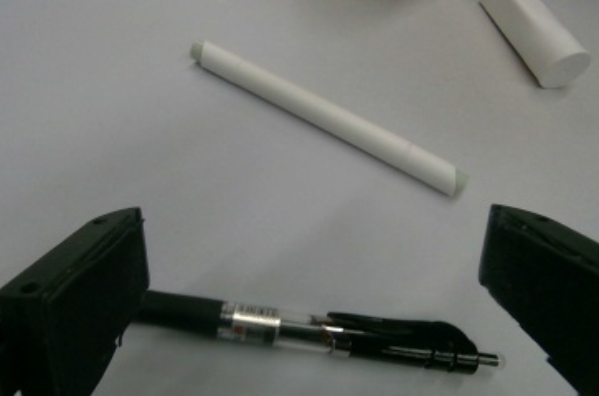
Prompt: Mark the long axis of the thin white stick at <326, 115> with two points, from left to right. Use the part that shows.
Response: <192, 46> and <463, 186>

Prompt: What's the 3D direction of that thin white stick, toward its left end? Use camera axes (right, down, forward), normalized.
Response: [-0.86, -0.50, 0.12]

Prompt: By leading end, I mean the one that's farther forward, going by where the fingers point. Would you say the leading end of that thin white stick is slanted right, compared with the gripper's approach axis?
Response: nope

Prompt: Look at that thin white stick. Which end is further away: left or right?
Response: left

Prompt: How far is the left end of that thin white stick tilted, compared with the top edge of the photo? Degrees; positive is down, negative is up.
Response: -27

